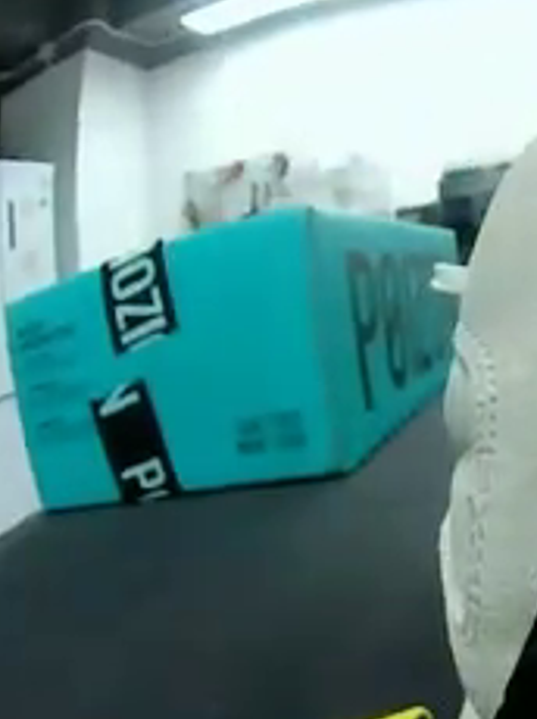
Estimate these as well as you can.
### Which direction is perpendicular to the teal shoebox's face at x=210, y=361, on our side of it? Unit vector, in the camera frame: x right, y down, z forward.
x=-0.44, y=0.17, z=-0.88

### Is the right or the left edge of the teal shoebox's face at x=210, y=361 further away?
the left edge

